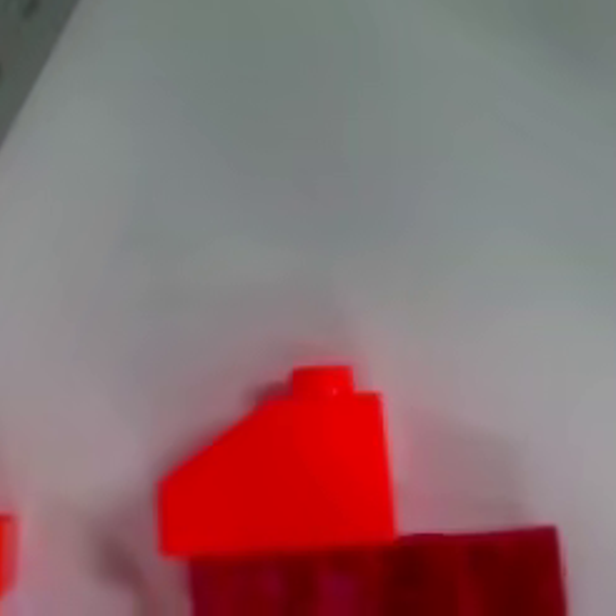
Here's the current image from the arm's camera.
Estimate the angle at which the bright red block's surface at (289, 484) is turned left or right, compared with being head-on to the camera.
2 degrees right
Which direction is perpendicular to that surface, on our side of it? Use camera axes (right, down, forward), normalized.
x=0.05, y=-0.09, z=-0.99
